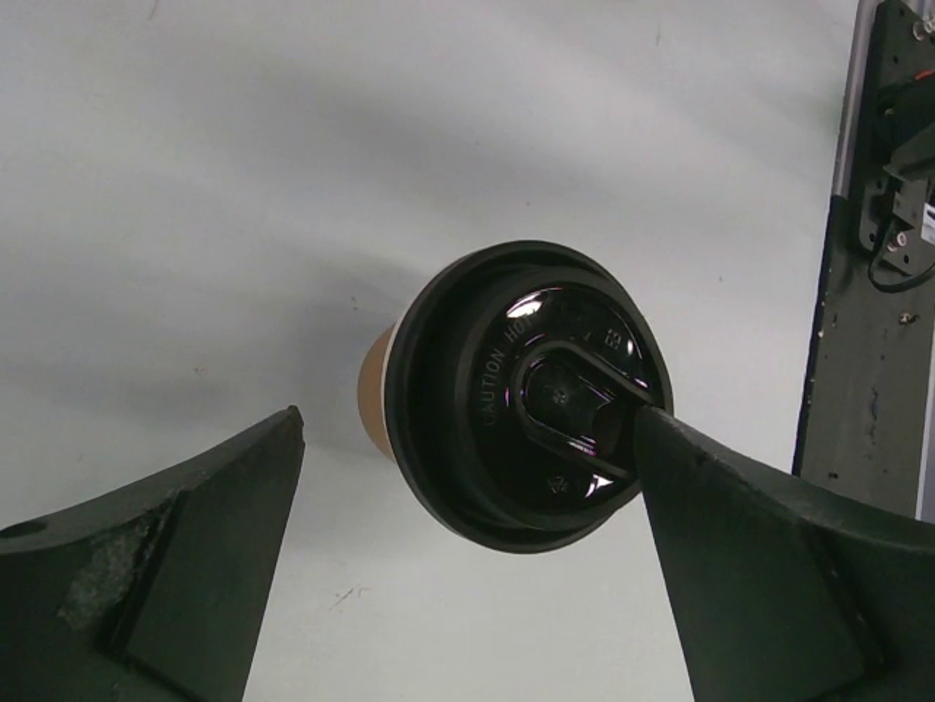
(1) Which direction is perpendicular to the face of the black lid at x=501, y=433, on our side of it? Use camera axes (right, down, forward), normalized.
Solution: [0.43, -0.07, -0.90]
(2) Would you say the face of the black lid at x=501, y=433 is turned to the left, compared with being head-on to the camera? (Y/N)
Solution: N
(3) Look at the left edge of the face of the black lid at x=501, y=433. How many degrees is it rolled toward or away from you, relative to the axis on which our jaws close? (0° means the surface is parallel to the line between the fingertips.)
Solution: Toward me by 26 deg
